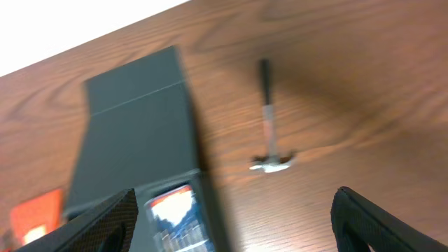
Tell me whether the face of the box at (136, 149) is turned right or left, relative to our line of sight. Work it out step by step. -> Normal (right, down, forward): (-0.30, -0.59, -0.75)
Result: left
